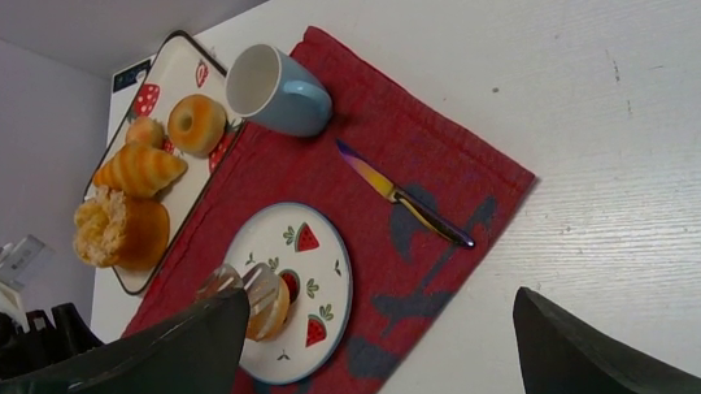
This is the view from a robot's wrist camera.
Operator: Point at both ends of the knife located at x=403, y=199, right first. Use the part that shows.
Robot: x=471, y=249 and x=333, y=148
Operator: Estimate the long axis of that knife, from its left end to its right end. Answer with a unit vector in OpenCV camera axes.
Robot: (0.62, 0.49, -0.61)
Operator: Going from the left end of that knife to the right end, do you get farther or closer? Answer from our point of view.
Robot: Closer.
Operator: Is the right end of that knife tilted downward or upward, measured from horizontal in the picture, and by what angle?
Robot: 36 degrees down.
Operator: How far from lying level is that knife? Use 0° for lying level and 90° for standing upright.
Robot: 0 degrees.
